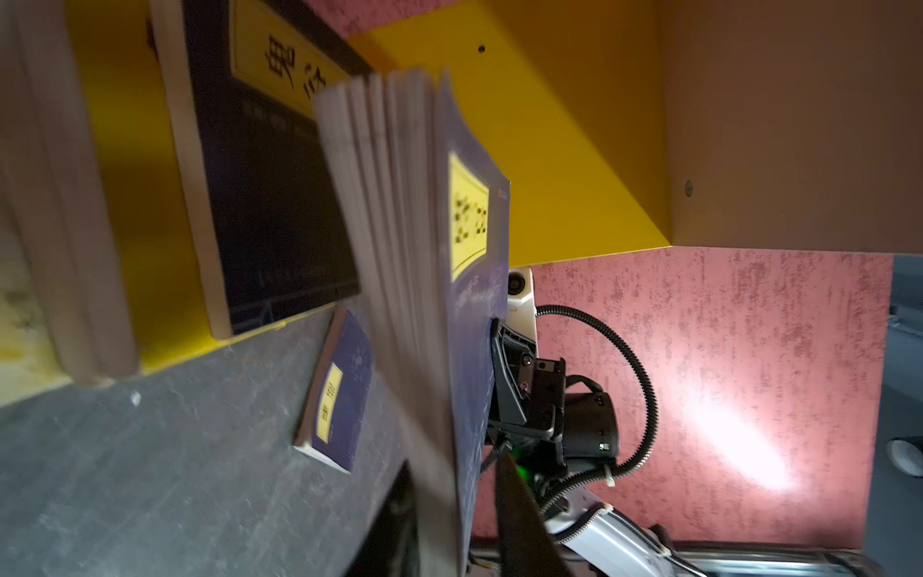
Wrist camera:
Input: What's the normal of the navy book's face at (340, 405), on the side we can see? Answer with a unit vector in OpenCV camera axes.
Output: [0.98, -0.10, -0.16]
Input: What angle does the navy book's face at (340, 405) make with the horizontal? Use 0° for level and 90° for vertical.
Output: 2 deg
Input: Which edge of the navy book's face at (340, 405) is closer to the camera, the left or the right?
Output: the left edge
